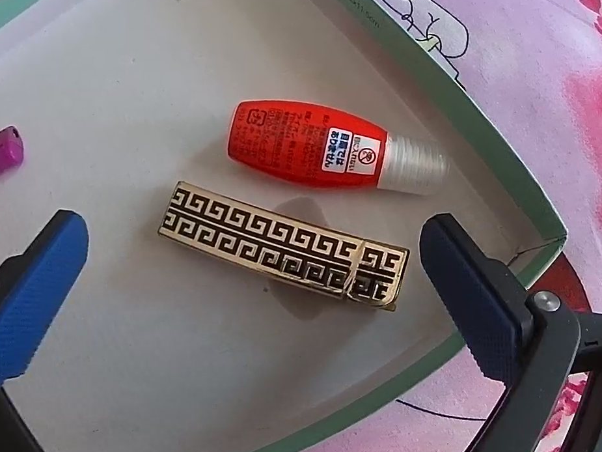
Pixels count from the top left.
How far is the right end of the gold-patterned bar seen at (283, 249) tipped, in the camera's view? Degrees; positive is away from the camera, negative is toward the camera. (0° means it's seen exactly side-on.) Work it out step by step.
Ends: right (402, 282); left (166, 208)
Axis, left to right (right, down, forward): [0.95, 0.29, -0.09]
Result: -7
